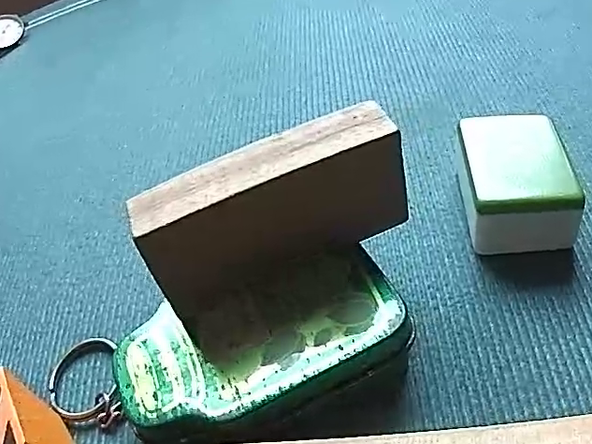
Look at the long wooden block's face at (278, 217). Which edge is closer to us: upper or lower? Upper.
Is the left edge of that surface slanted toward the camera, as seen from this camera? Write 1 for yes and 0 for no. 1
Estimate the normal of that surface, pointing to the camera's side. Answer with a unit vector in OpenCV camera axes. x=0.34, y=0.53, z=-0.77
